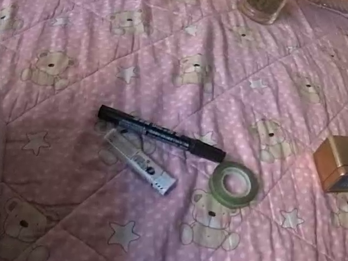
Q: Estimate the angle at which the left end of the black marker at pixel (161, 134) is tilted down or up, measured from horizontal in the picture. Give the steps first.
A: Ends: left (98, 110); right (224, 158)
Result: Up by 21°
